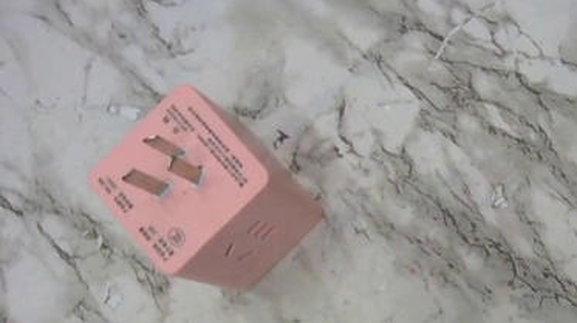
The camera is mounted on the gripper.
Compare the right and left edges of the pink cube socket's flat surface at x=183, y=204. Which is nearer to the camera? right
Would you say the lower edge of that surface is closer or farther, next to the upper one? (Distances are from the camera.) closer
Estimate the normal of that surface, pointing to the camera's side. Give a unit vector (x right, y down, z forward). [-0.41, -0.31, -0.86]
